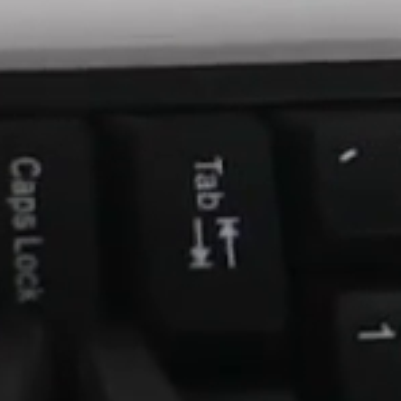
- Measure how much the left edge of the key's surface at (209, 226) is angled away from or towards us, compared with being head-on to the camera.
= towards by 12 degrees
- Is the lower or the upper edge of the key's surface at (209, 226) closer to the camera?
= lower
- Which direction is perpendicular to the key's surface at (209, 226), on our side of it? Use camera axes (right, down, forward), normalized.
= (0.19, -0.30, -0.93)
